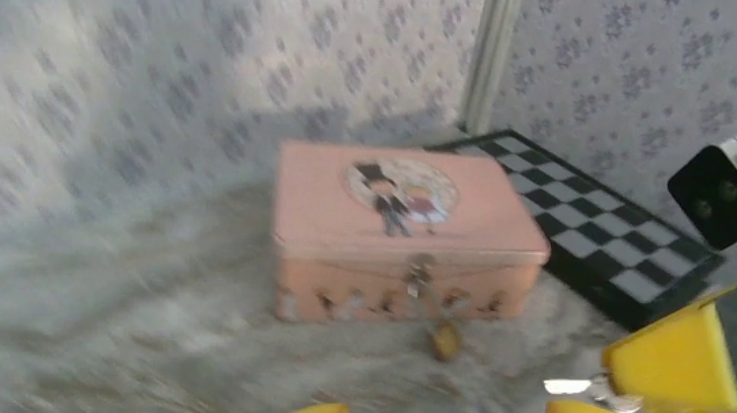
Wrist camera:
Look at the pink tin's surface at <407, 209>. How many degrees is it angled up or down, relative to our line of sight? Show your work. Normal (right, down, forward): (0.13, -0.82, -0.55)
Result: up by 56 deg
